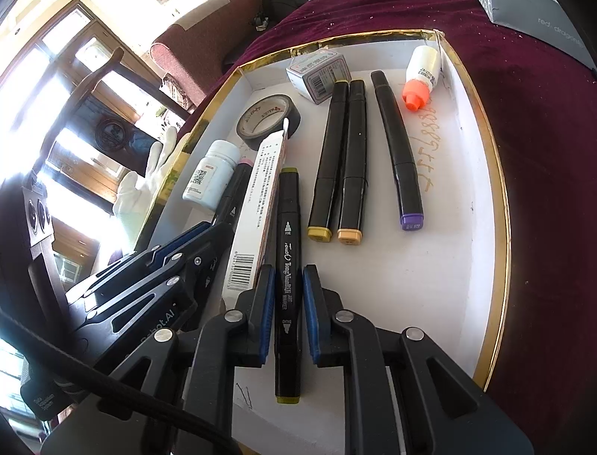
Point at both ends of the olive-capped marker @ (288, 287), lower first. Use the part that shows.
(288, 404) and (288, 167)

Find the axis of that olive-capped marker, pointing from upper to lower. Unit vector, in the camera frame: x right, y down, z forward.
(0.02, 0.89, -0.46)

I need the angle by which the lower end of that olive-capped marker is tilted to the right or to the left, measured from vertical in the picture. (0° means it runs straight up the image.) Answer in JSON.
{"direction": "none", "degrees": 0}

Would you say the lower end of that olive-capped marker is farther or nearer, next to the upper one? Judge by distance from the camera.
Nearer

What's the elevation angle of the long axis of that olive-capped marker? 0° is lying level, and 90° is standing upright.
3 deg

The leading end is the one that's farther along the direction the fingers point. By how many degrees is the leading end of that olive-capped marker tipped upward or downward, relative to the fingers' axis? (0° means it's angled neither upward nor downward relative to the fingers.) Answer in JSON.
{"direction": "up", "degrees": 45}

